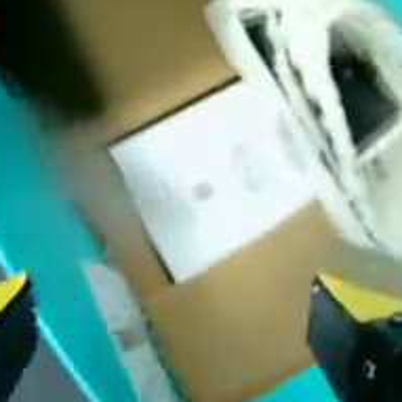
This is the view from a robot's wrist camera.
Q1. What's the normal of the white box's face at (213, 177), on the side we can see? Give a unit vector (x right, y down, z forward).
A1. (0.20, 0.18, -0.96)

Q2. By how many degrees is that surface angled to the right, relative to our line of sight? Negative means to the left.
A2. 13

